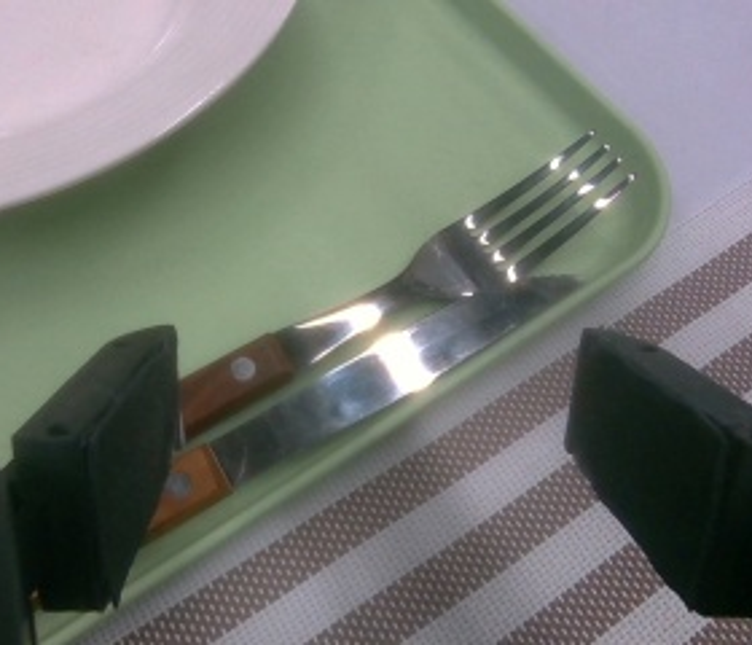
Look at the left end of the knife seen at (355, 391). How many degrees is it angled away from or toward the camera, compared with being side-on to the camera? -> toward by 16 deg
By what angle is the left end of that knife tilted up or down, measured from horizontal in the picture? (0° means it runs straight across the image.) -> down by 29 deg
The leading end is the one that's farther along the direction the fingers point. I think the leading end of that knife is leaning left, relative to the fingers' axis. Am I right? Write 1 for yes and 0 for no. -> 0
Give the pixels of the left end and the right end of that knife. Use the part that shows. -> (139, 510) and (570, 272)
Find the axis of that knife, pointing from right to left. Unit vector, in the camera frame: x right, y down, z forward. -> [-0.84, 0.44, -0.32]
